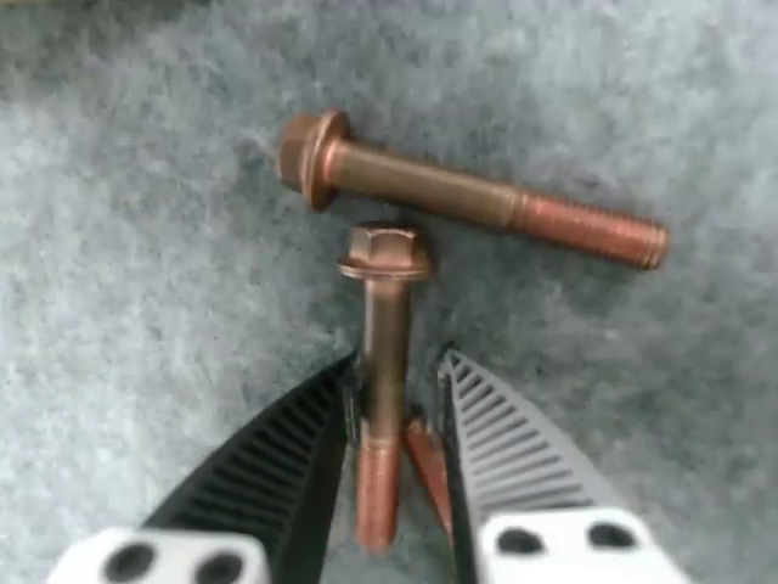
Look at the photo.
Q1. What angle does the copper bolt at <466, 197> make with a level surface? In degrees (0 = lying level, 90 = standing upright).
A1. 3°

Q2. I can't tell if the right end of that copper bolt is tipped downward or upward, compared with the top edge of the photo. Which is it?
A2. Downward

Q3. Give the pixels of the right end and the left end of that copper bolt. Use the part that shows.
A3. <666, 252> and <280, 145>

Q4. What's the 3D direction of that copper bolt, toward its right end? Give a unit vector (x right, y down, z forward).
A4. (0.94, 0.30, -0.17)

